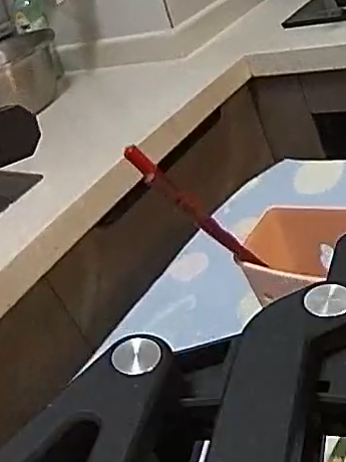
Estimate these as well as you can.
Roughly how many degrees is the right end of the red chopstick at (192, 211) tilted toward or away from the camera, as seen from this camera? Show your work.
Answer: Ends: right (262, 269); left (125, 149)
Axis, left to right (right, down, forward): [0.71, 0.58, 0.41]
Result: Away by 25°.
